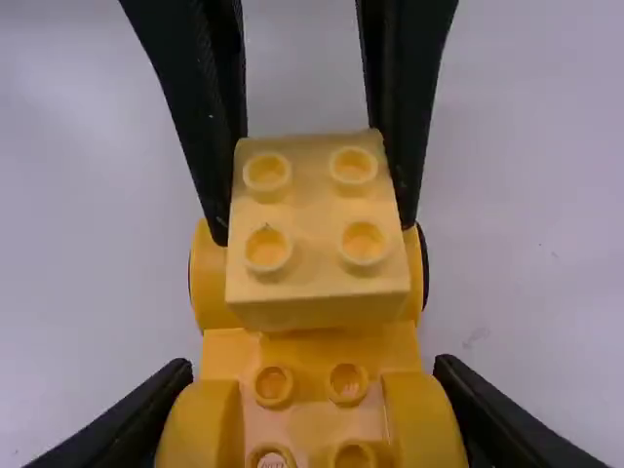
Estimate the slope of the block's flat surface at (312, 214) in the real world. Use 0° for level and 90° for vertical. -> 6°
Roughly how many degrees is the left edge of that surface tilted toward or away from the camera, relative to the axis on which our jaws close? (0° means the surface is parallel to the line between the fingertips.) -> 1° away from the camera
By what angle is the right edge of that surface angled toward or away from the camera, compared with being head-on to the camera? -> 2° toward the camera
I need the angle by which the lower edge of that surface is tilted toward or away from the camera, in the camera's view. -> 31° toward the camera
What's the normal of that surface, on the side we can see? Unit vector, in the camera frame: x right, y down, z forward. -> (-0.04, -0.47, -0.88)
